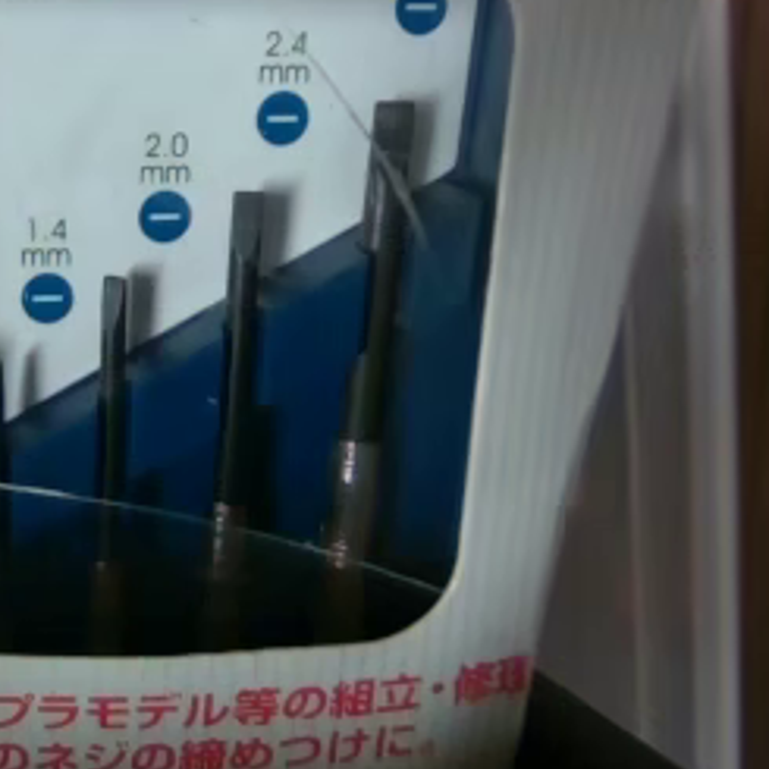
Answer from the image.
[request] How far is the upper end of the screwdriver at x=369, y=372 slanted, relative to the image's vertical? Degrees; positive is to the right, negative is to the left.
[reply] 6
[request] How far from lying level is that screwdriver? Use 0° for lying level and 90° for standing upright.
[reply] 7 degrees
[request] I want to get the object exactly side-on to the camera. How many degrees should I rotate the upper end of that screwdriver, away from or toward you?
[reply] turn it away from me by 5 degrees
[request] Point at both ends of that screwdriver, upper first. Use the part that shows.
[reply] x=399, y=101 and x=338, y=640
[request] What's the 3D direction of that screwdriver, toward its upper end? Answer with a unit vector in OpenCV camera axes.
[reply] [0.11, -0.99, -0.09]
